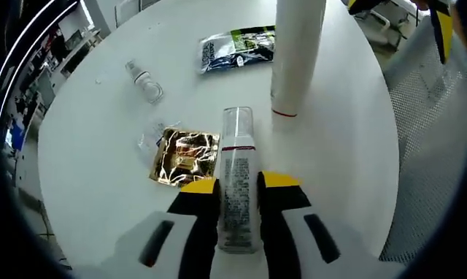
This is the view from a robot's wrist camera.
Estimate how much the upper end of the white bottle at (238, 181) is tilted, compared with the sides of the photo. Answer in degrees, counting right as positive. -2
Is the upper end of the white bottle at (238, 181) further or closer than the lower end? Further
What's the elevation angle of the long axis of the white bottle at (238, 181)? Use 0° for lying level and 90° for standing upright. 2 deg
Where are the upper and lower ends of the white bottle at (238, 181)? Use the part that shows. (236, 107) and (240, 253)
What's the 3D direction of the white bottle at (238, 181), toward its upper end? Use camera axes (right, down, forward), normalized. [-0.01, -0.89, 0.45]
